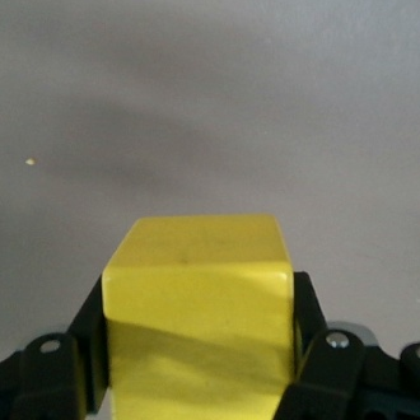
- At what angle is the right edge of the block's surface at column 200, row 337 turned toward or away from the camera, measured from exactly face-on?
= 6 degrees toward
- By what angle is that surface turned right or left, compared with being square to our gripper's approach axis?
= 2 degrees left
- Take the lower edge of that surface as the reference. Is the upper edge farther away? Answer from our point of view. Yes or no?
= No
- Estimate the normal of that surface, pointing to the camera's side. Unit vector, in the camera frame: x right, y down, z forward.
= (-0.09, 0.24, -0.97)
